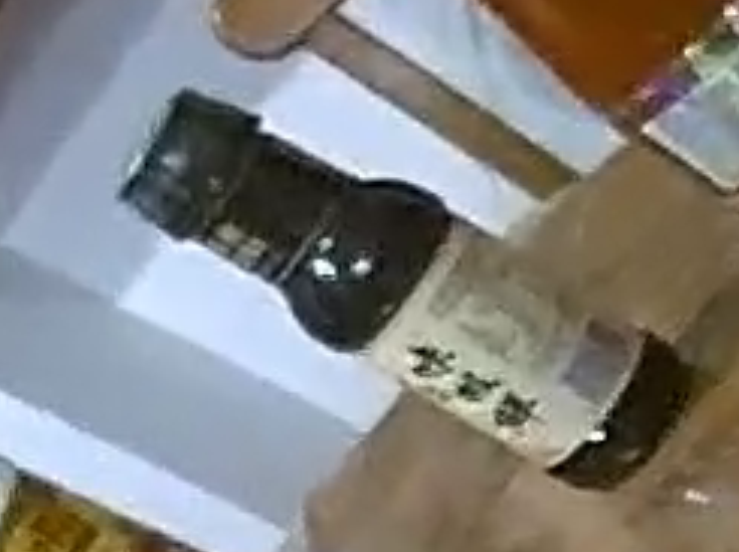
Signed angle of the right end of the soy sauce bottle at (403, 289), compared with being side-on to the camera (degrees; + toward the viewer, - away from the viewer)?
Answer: -7
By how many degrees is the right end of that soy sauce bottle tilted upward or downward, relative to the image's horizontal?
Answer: 33 degrees down
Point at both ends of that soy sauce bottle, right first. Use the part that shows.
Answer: (653, 453) and (152, 133)
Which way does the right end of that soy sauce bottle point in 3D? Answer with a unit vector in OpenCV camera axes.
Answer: (0.82, 0.56, 0.09)
